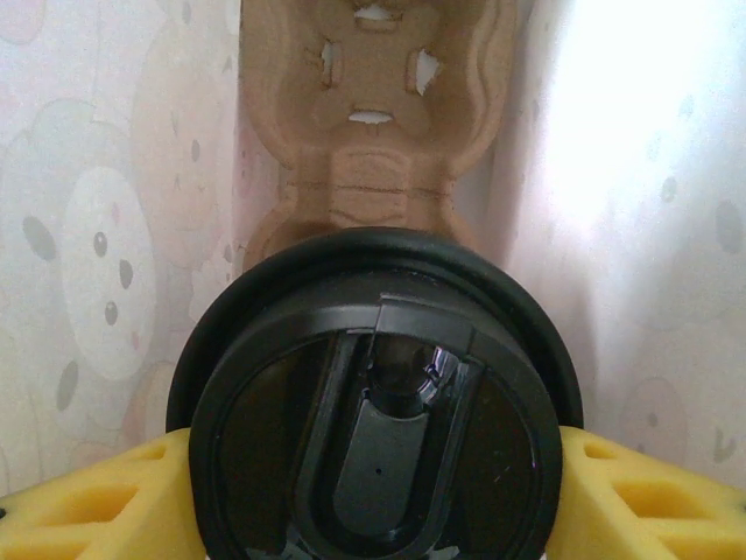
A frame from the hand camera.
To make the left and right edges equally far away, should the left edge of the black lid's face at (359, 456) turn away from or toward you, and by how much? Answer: Turn it toward me by 1 degree
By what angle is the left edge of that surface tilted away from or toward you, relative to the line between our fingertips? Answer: 0 degrees
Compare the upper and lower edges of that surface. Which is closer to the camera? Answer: The upper edge
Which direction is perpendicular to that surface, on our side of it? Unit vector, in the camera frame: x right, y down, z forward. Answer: [0.01, 0.18, -0.98]
